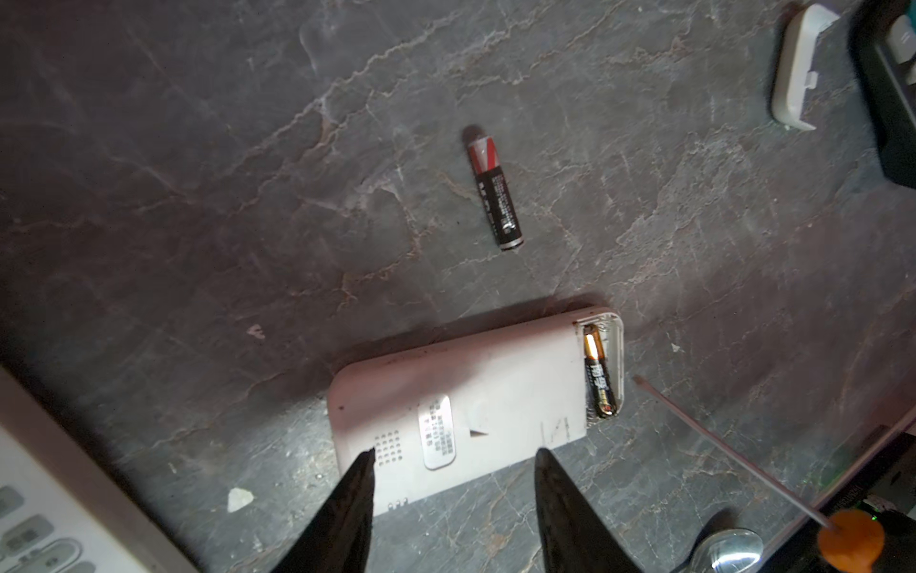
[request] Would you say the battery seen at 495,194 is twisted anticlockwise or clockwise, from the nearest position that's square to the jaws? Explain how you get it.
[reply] Ends: upper 477,137; lower 512,248
Axis, lower to upper (right, down, forward): (-0.35, -0.90, -0.26)
Fingers: (-0.02, -0.45, 0.89)
Result: anticlockwise
